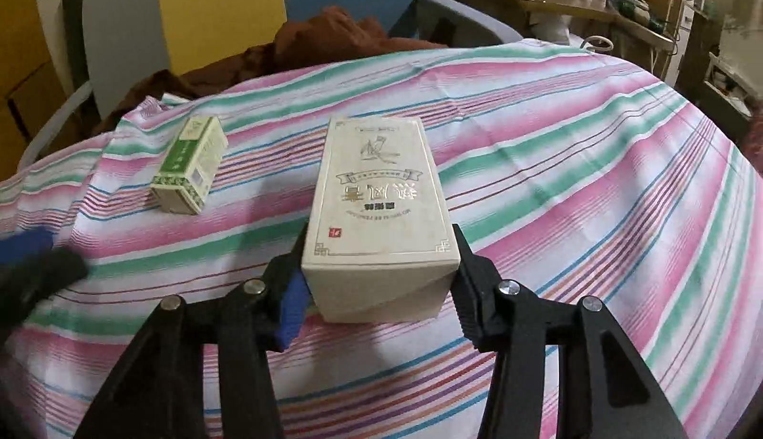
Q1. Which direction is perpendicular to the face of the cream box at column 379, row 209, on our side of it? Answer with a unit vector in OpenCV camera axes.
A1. [0.05, -0.61, -0.79]

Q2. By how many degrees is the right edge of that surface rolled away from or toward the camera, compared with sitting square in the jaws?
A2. 3 deg away from the camera

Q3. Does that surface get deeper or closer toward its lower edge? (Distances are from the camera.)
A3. closer

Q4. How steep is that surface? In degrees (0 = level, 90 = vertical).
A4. 6 deg

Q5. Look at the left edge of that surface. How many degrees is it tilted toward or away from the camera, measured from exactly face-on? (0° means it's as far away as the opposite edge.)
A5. 4 deg toward the camera

